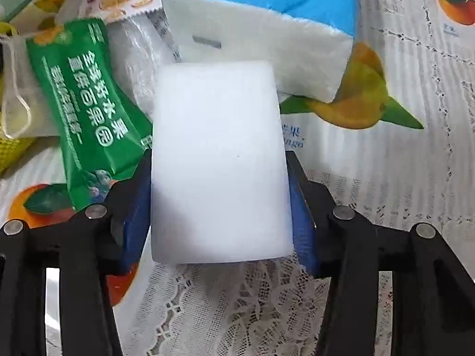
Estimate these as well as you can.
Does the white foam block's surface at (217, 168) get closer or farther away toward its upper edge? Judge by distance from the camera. farther away
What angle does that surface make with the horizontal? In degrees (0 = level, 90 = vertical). 6°
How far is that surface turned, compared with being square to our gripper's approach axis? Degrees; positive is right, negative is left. 0
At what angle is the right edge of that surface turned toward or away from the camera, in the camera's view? 0°
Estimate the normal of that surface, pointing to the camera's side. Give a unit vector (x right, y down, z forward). (0.06, -0.15, -0.99)
